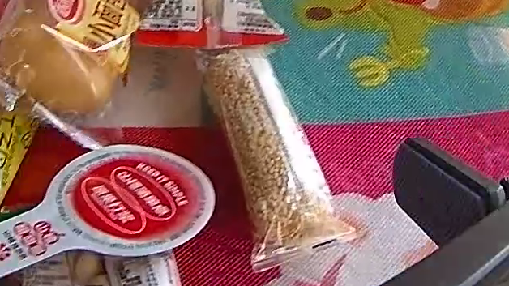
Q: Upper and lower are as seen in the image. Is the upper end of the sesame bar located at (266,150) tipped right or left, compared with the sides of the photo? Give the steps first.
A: Ends: upper (227,41); lower (304,259)
Result: left
